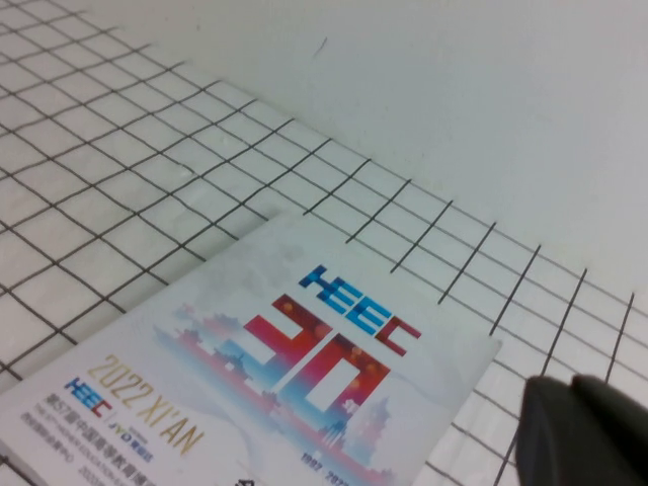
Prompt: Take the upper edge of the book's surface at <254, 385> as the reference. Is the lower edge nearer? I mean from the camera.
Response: Yes.

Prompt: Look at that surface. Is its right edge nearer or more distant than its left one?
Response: More distant.

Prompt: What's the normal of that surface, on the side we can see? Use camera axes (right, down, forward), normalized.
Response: [0.25, -0.73, -0.64]

